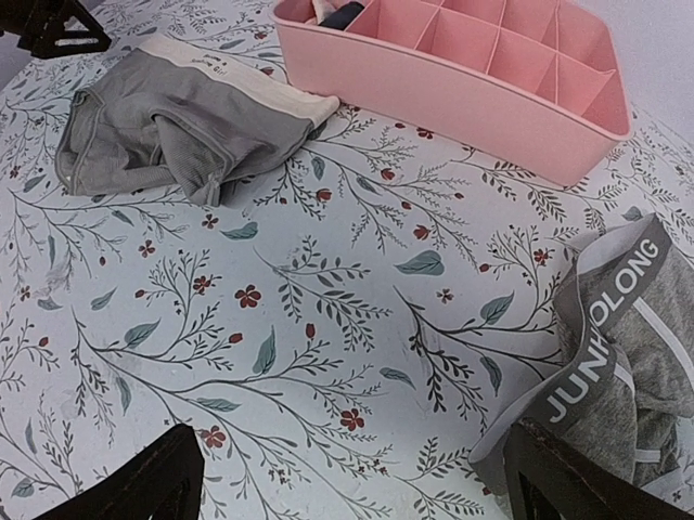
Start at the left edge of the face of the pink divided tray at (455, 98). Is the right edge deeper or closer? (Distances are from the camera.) closer
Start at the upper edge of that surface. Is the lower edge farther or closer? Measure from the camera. farther
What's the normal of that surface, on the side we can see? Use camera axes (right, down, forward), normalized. (-0.39, 0.88, -0.28)
